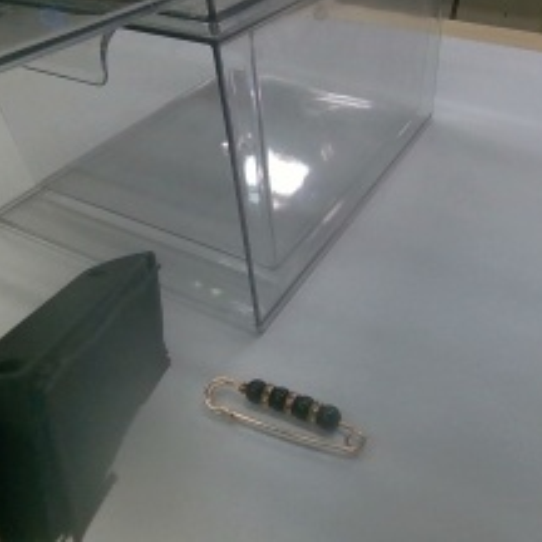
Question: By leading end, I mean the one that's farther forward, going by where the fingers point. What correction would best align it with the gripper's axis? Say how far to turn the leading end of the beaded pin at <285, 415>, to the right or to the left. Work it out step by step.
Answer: Ends: left <206, 388>; right <365, 442>
Axis, right to left (right, down, forward): x=-0.89, y=-0.24, z=0.40
Fingers: x=0.12, y=-0.36, z=0.92
Result: turn it 70 degrees to the right

